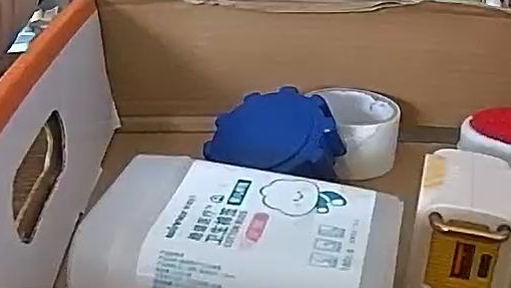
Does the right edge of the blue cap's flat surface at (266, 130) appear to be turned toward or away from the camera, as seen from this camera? toward the camera
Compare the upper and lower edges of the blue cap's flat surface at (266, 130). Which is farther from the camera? the upper edge
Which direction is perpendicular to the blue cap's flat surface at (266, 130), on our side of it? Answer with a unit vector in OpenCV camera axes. x=-0.32, y=-0.66, z=-0.68
